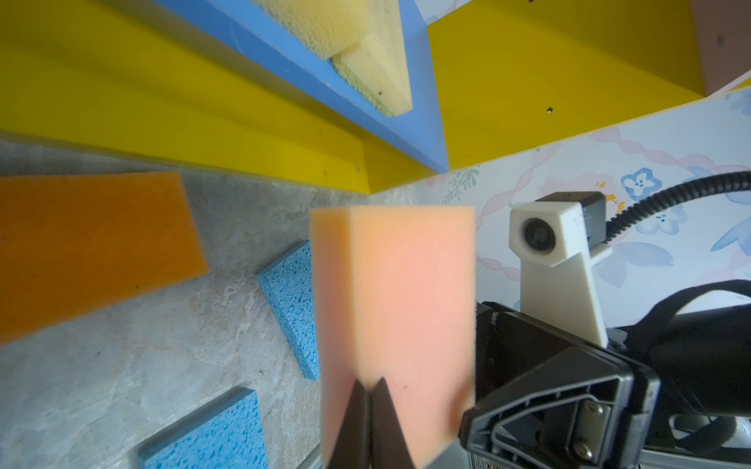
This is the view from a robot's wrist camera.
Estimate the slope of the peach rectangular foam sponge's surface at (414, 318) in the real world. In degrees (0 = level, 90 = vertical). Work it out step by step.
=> Normal (right, down, forward): (0.64, 0.04, -0.77)
Up: (0.88, -0.10, -0.47)
Result: 24°.
